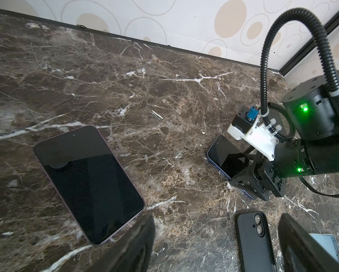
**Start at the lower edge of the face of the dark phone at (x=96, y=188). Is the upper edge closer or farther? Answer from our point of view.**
farther

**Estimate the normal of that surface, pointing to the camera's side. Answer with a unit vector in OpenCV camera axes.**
x=0.26, y=-0.41, z=-0.87

